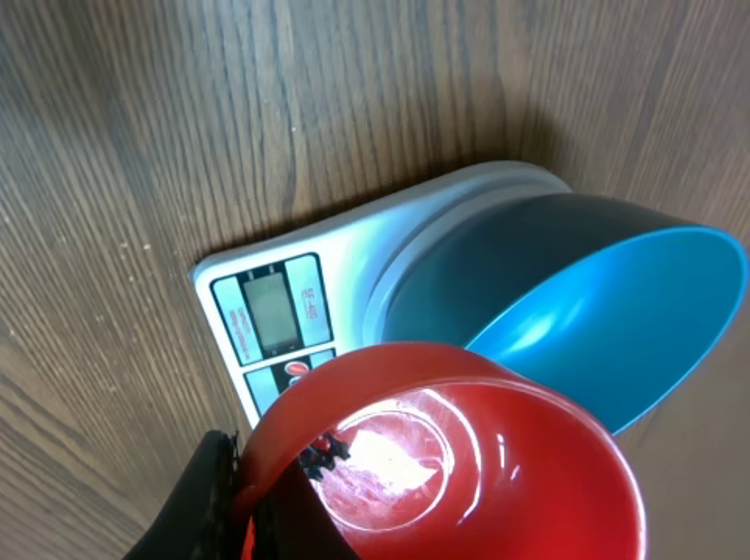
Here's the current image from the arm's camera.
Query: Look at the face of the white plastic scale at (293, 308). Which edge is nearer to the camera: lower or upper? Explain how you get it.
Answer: Normal (right, down, forward): (0.35, 0.61, -0.71)
Result: Upper
